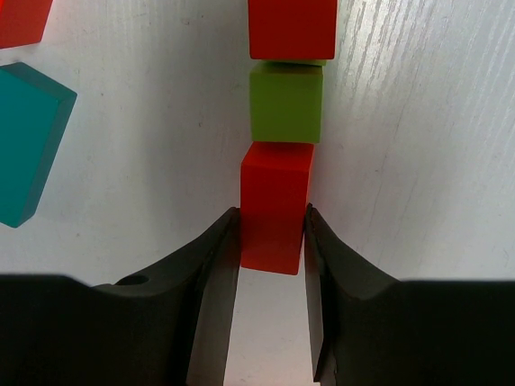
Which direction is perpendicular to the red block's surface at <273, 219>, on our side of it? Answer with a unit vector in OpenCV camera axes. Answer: (-0.19, 0.46, -0.87)
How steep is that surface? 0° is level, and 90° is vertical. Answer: 3 deg
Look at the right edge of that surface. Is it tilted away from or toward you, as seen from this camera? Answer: toward
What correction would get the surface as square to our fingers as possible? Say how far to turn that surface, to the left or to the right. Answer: turn it 7 deg right
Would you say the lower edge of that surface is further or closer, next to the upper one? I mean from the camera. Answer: further
